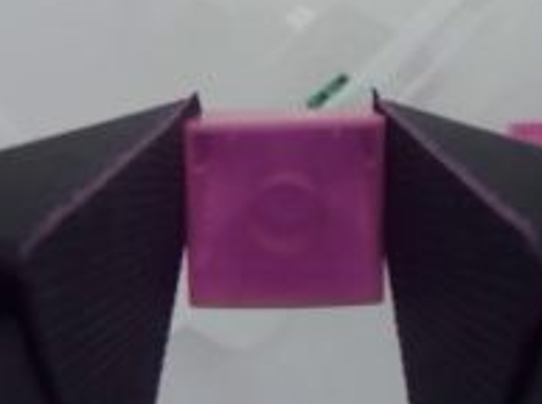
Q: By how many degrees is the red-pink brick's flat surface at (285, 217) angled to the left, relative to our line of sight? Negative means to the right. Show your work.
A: Normal (right, down, forward): [-0.04, 0.32, -0.95]
Result: 1
